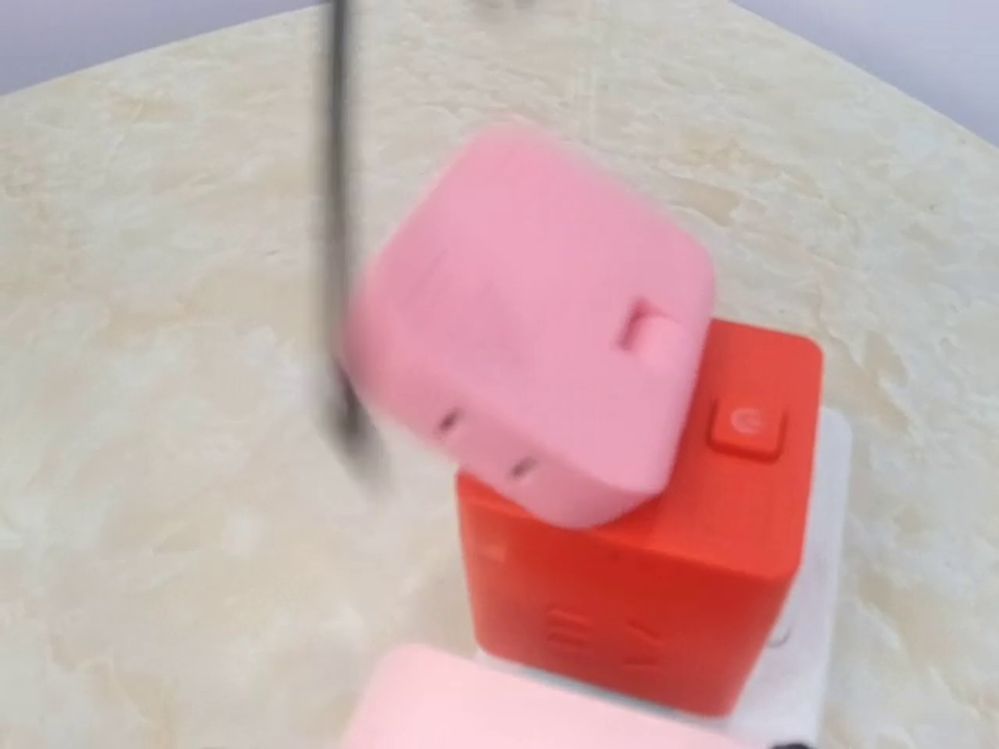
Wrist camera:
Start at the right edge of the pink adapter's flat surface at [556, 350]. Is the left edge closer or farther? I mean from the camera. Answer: Closer.
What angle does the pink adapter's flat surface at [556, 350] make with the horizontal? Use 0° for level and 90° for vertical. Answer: 27°.
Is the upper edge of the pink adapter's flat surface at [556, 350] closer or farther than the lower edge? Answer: Farther.
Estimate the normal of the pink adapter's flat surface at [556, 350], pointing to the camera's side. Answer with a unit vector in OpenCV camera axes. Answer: (0.38, -0.45, -0.81)
